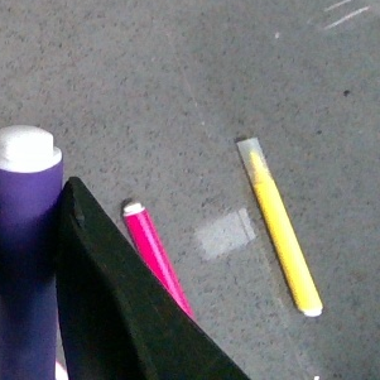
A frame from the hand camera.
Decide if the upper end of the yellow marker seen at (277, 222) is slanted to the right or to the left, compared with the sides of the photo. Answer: To the left
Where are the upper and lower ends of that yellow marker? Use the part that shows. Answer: (247, 139) and (312, 316)
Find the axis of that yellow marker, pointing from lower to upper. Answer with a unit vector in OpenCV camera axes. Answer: x=-0.26, y=-0.96, z=0.04
